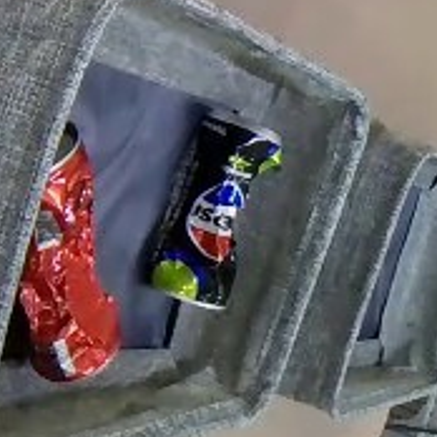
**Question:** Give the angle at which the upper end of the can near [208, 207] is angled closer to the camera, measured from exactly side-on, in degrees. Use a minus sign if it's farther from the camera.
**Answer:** -4

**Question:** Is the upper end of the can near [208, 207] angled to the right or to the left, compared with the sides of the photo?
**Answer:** to the right

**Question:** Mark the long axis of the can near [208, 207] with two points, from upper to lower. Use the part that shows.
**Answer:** [243, 117] and [175, 298]

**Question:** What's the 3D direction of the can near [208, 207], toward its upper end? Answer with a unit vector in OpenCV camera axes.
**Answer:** x=0.34, y=-0.94, z=0.07

